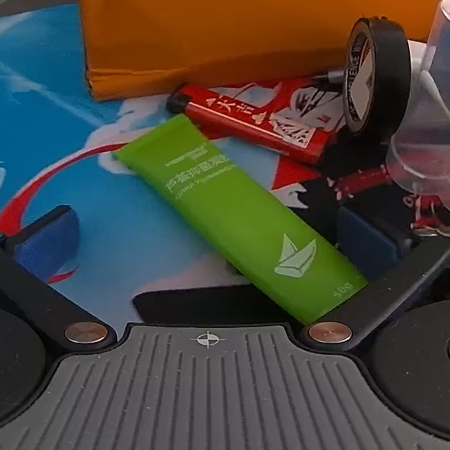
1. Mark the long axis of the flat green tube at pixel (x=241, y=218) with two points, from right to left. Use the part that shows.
(x=345, y=310) and (x=140, y=122)
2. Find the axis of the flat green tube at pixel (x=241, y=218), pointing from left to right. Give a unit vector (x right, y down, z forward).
x=0.64, y=0.63, z=-0.44
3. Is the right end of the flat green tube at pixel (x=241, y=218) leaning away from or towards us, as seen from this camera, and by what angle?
Towards by 29 degrees
